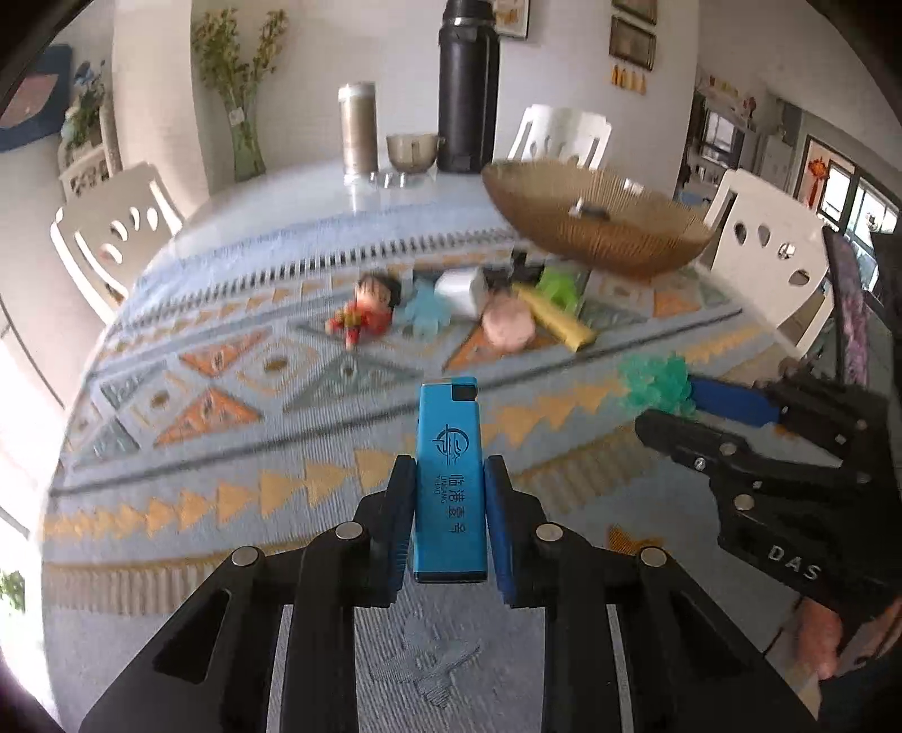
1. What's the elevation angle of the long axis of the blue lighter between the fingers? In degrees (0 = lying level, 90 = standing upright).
3 deg
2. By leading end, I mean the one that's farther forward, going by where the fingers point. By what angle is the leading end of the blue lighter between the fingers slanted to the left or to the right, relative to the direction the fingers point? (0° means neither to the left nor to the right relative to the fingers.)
Right by 1 deg
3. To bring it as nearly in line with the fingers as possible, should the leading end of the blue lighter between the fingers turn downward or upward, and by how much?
Turn it down by 33 deg
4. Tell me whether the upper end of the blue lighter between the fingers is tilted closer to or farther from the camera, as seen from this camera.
Farther
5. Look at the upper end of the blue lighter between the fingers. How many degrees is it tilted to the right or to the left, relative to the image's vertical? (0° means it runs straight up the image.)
Right by 1 deg
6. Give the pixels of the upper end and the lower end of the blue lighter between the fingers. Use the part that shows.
(451, 377) and (449, 582)
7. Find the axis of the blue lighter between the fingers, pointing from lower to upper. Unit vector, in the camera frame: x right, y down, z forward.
(0.01, -0.73, 0.68)
